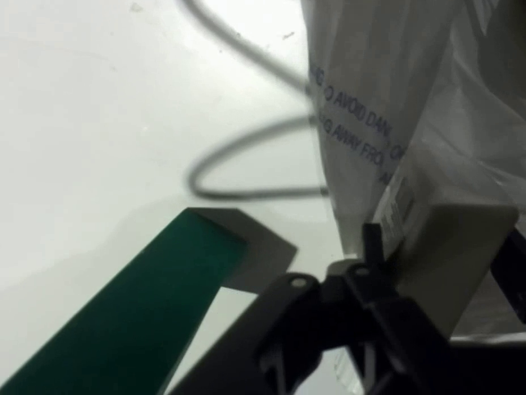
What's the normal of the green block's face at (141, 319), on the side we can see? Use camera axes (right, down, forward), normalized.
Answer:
(0.46, -0.77, -0.44)
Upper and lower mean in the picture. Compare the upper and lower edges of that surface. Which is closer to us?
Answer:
lower
